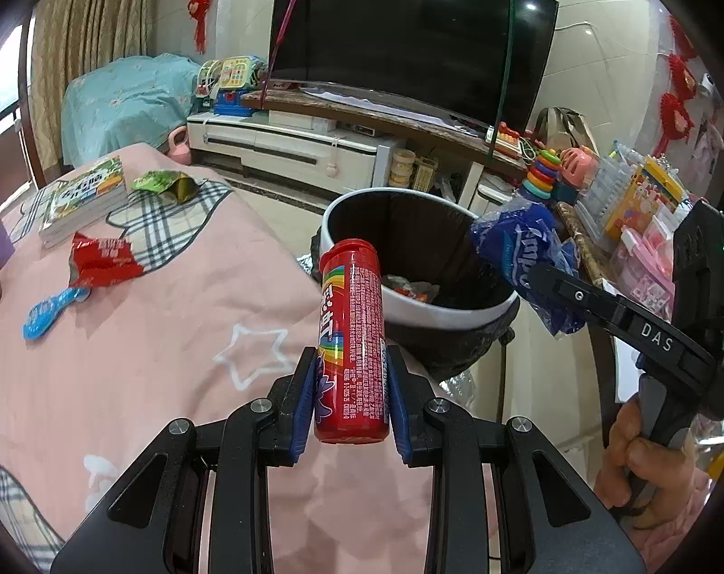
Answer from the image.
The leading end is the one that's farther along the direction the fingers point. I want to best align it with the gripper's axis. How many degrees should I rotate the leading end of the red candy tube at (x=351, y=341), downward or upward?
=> turn it 38° down
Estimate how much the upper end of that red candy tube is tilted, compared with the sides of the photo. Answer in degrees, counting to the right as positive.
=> 0
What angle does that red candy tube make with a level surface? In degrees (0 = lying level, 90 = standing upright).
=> 6°
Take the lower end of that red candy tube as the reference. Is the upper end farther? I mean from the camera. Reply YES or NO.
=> YES
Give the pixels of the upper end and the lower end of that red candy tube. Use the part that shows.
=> (x=350, y=239) and (x=351, y=443)
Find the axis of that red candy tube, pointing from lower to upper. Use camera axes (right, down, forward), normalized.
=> (-0.03, -0.81, 0.59)
